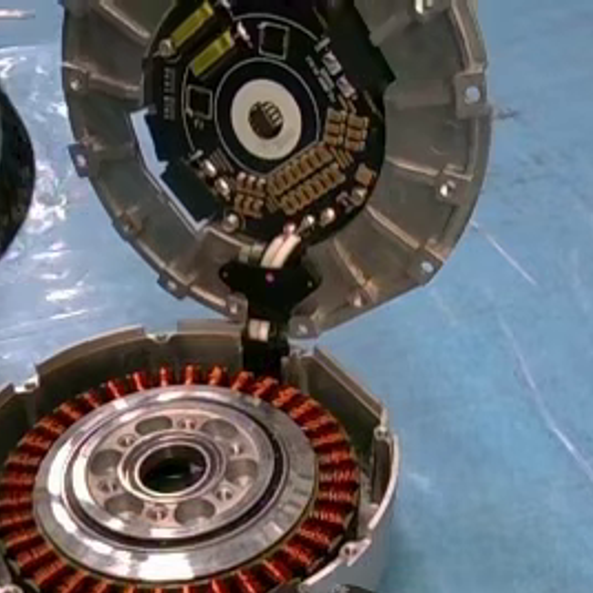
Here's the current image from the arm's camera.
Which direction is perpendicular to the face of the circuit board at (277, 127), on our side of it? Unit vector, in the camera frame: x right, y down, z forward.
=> (-0.34, 0.48, -0.81)
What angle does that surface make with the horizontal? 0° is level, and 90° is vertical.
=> 88 degrees
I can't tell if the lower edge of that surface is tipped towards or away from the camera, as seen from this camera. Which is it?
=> away from the camera
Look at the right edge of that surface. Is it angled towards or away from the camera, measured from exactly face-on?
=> towards the camera
